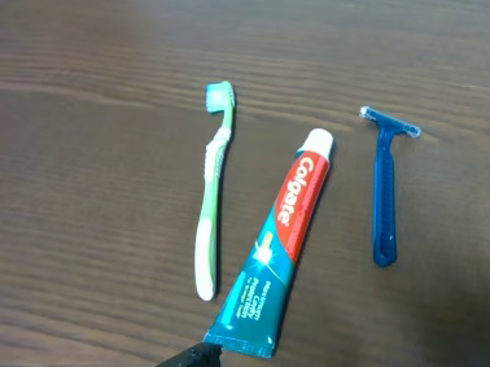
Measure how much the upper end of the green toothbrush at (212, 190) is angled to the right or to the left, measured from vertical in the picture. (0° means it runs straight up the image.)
8 degrees right

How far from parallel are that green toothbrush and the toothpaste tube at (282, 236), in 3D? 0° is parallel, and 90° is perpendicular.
21 degrees

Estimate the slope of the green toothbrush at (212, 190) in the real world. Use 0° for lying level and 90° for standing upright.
1 degree

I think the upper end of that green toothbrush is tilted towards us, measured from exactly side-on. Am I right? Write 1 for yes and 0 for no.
0

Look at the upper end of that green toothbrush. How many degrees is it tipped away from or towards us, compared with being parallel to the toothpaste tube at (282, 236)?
14 degrees away

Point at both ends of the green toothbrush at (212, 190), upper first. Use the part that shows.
(227, 82) and (198, 300)

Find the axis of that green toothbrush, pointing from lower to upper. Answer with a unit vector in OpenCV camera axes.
x=0.06, y=-0.75, z=0.66

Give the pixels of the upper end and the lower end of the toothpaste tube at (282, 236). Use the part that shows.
(325, 130) and (235, 351)

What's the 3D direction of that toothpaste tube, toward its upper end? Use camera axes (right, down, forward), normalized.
x=0.38, y=-0.79, z=0.48

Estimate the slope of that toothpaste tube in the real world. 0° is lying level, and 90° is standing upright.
5 degrees

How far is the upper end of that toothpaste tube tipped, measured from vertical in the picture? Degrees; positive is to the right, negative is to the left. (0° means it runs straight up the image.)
22

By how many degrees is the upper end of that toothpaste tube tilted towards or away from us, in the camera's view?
26 degrees away

